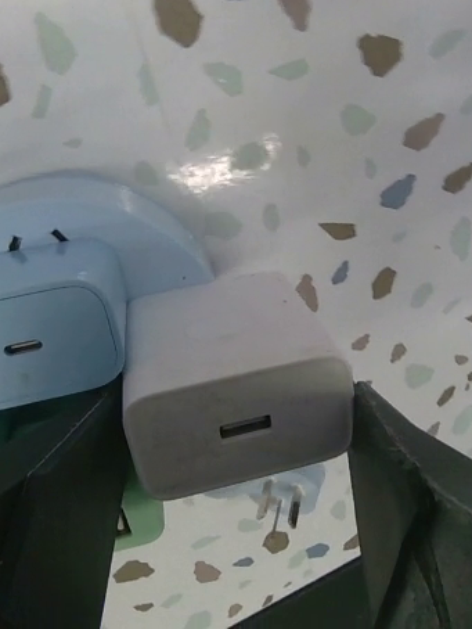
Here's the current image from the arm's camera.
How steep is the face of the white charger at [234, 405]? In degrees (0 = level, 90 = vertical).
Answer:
13°
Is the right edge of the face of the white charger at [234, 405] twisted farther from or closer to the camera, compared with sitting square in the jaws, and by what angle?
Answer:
11° farther
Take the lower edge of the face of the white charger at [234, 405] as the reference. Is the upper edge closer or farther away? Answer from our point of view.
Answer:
closer
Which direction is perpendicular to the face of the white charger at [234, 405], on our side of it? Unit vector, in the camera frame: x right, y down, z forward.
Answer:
[0.15, 0.32, -0.94]
